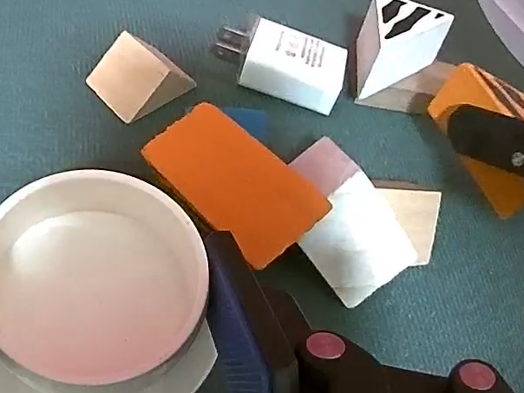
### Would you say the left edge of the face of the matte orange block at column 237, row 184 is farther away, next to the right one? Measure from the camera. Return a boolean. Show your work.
Normal (right, down, forward): x=-0.14, y=-0.38, z=-0.91
Result: true

